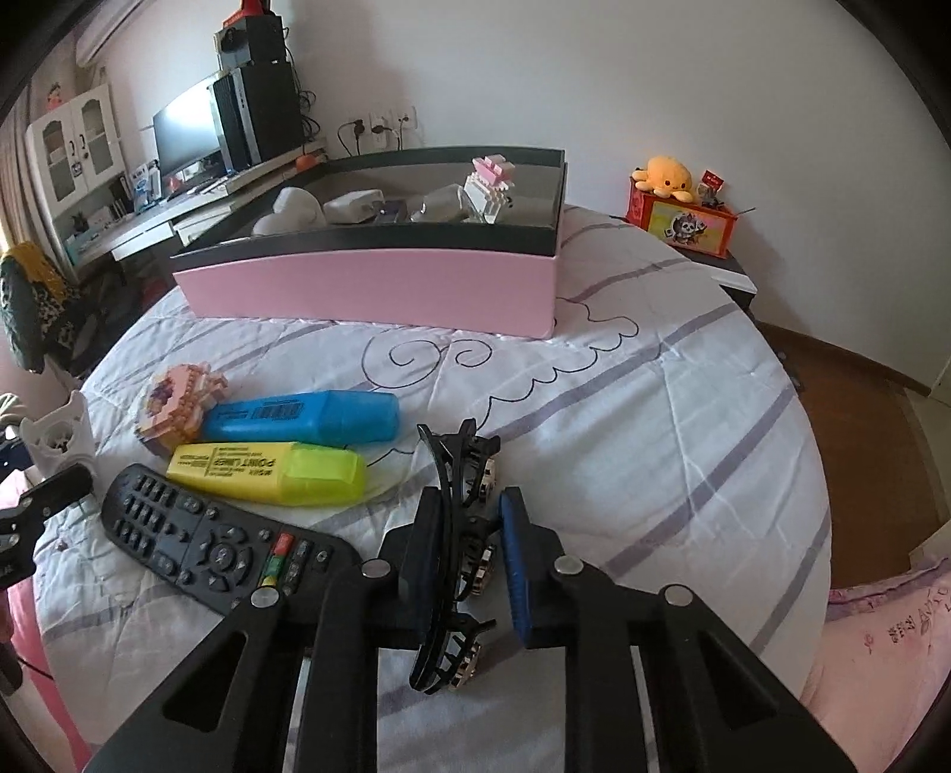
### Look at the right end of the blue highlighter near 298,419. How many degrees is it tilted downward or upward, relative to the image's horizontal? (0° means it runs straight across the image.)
3 degrees upward

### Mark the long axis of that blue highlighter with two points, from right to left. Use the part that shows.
400,414 and 198,424

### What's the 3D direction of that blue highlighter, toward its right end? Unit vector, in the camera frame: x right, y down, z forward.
x=1.00, y=-0.06, z=-0.04

